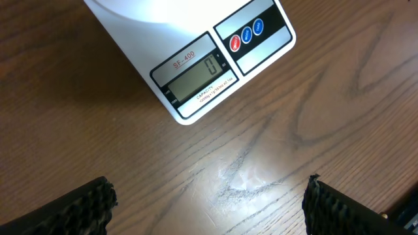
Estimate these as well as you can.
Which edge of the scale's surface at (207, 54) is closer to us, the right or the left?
Left

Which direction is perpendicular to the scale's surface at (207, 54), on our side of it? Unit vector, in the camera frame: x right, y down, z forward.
[0.22, 0.13, -0.97]

